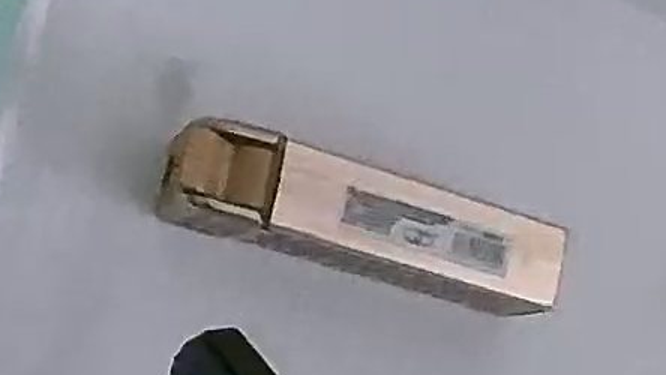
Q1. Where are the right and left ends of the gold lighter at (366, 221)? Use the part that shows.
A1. (561, 283) and (168, 158)

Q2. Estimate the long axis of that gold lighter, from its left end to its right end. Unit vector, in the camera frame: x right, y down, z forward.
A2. [0.90, 0.28, 0.32]

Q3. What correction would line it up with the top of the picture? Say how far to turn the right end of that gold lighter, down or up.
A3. Turn it up by 18°

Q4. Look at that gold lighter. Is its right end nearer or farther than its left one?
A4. Farther

